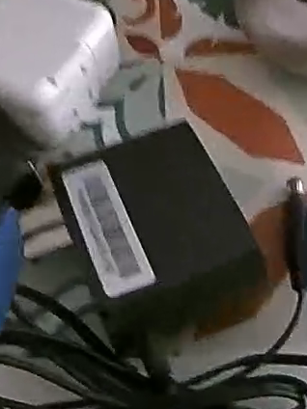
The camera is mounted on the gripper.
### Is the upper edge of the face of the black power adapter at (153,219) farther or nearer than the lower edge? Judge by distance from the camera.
Farther

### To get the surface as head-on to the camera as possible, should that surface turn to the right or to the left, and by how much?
Turn it 5° to the right

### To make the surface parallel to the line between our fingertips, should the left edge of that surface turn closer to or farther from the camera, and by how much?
Turn it 5° closer to the camera

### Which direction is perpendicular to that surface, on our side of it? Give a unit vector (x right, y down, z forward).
x=-0.08, y=-0.51, z=-0.86

